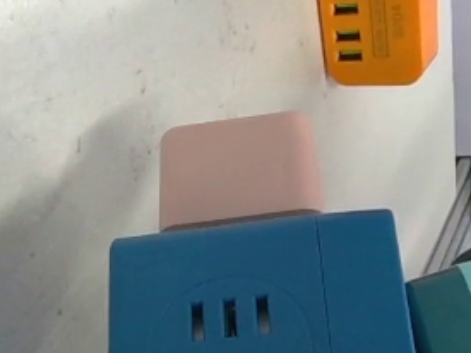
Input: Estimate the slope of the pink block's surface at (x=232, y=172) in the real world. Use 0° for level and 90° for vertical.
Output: 77°.
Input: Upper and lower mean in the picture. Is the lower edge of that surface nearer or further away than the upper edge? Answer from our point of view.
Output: Nearer.
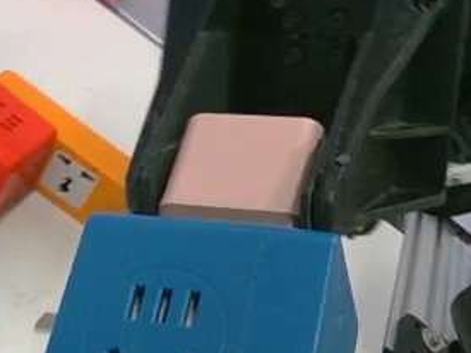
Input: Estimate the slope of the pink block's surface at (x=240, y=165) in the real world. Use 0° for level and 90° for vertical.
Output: 45°.
